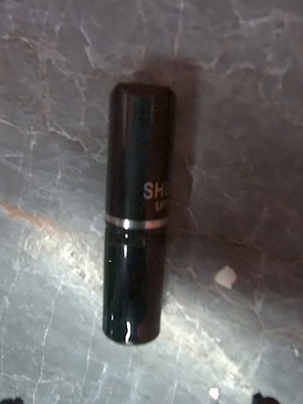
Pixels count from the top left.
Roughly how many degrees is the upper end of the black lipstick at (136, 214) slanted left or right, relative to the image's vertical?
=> Right by 4 deg
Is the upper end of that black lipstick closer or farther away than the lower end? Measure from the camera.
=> Closer
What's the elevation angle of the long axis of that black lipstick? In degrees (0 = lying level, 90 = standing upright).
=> 1 deg
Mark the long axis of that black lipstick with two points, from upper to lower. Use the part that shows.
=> (146, 83) and (126, 345)
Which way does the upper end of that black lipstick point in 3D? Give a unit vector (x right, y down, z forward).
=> (0.09, -0.97, -0.21)
